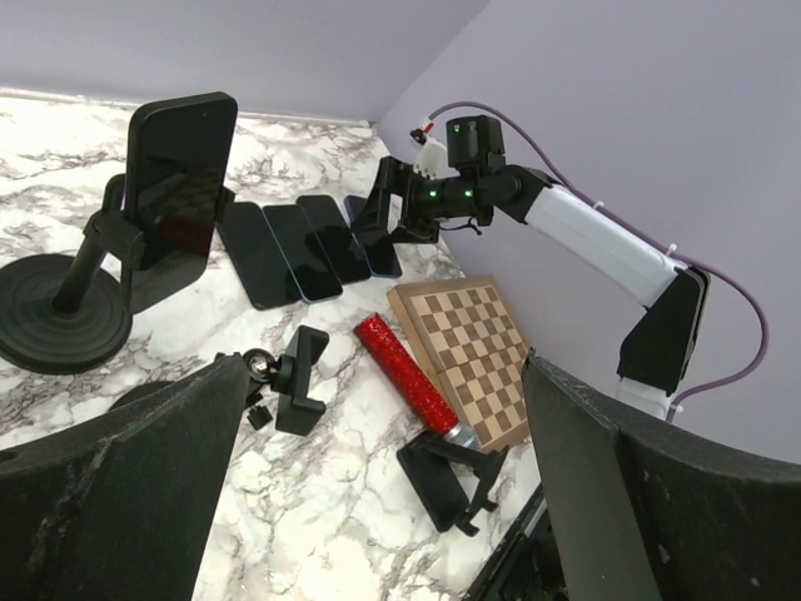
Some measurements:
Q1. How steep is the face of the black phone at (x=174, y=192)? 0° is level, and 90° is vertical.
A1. 70°.

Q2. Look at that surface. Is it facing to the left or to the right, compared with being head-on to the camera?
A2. To the right.

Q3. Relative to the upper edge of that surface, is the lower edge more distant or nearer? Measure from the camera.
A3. More distant.

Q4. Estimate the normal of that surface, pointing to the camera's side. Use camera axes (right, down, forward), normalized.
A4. x=0.82, y=0.56, z=-0.12

